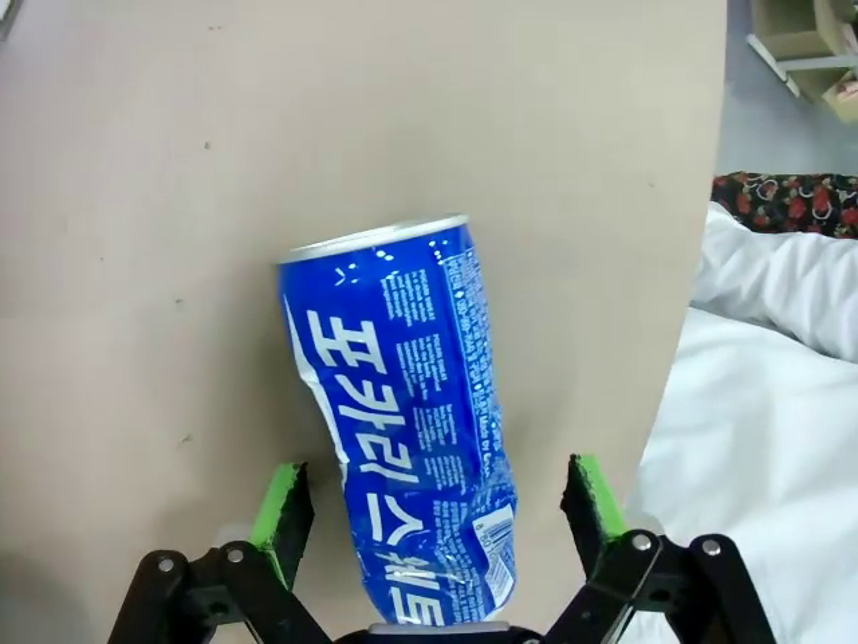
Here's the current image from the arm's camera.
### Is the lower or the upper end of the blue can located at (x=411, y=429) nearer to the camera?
upper

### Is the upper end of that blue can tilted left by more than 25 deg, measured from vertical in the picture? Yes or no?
no

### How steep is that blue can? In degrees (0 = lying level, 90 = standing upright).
1 deg

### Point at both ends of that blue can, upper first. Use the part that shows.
(x=366, y=231) and (x=460, y=625)

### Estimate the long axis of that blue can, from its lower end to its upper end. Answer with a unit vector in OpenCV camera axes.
[-0.18, -0.94, -0.29]

